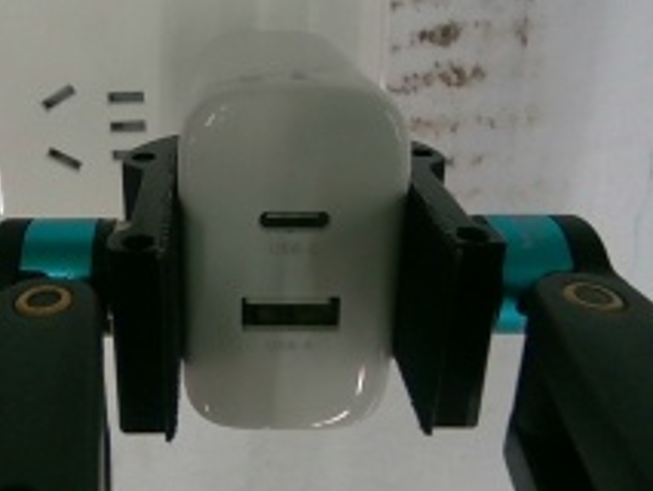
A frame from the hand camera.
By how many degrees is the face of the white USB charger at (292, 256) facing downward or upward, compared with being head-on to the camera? Down by 23 degrees.
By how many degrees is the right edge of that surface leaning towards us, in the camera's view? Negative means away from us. -7
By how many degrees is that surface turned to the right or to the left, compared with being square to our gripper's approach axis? Left by 1 degree.
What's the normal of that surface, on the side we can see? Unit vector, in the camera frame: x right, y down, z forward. x=0.16, y=0.38, z=-0.91
